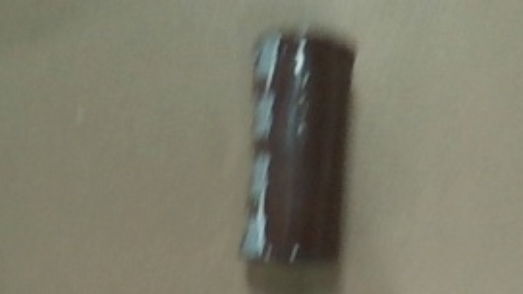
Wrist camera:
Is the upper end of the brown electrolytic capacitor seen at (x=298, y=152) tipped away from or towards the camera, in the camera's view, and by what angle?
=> 12 deg away from the camera
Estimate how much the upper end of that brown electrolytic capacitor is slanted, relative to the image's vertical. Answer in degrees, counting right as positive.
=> 5
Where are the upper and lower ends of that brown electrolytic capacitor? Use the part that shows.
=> (x=309, y=32) and (x=288, y=264)
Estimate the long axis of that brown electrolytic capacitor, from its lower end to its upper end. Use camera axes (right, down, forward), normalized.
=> x=0.09, y=-0.97, z=0.21
